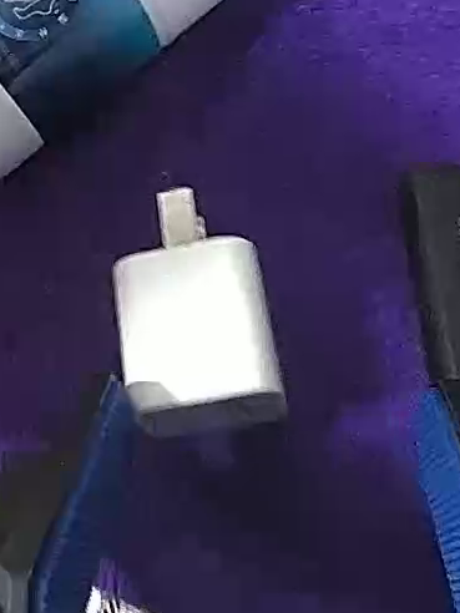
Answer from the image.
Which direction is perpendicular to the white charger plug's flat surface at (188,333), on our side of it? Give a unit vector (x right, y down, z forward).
(-0.21, -0.34, -0.92)
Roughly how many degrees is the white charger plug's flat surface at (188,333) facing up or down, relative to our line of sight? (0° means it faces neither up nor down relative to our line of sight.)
up by 18 deg
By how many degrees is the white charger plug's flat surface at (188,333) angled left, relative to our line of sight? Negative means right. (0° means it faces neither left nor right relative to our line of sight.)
15
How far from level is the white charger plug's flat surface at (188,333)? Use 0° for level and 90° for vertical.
2 deg
